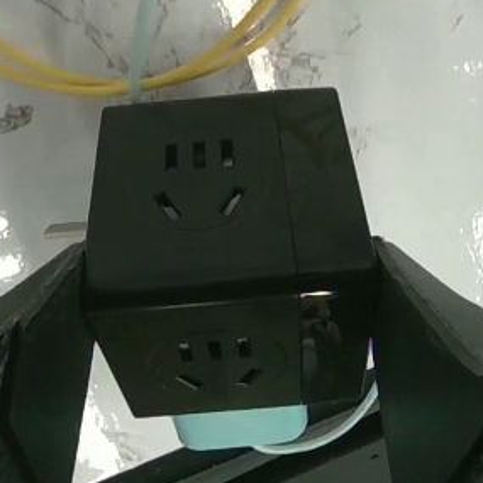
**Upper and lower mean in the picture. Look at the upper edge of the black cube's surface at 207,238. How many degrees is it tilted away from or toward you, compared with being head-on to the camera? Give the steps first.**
Normal (right, down, forward): x=-0.04, y=-0.59, z=-0.81
Result: 36 degrees away from me

